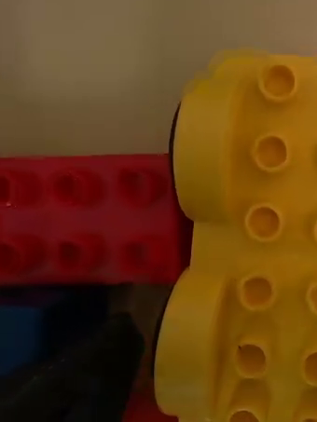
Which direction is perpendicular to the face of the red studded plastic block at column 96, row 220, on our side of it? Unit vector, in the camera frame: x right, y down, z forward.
x=-0.33, y=0.03, z=-0.94
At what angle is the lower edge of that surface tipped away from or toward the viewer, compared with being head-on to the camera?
3° away
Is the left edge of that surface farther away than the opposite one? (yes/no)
yes
